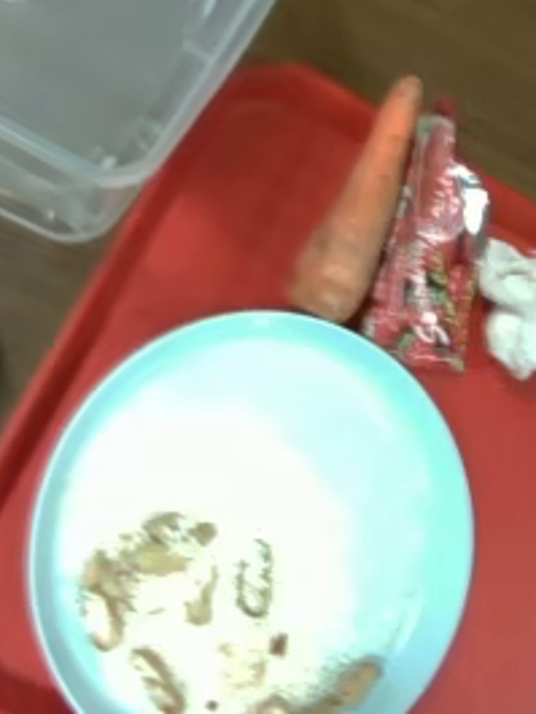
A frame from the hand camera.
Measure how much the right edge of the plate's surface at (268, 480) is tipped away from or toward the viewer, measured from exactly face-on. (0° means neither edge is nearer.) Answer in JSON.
{"direction": "away", "degrees": 16}
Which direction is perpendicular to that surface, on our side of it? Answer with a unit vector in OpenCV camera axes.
(0.28, -0.12, -0.95)
